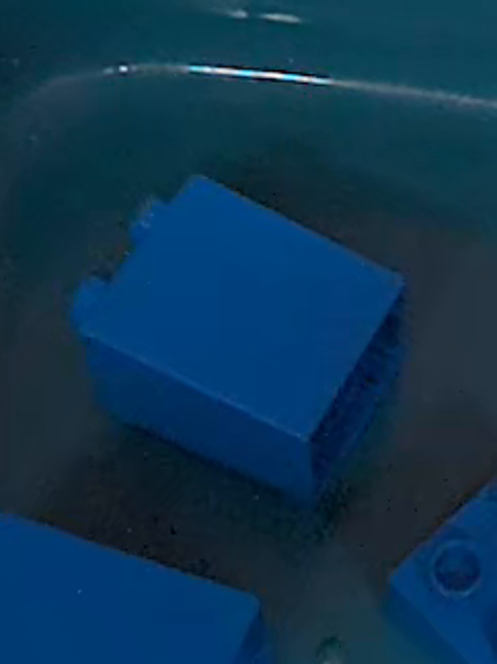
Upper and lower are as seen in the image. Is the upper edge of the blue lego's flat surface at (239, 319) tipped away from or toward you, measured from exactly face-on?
Away

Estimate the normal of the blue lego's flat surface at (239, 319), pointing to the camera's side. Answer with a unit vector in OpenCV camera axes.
(-0.07, -0.41, -0.91)

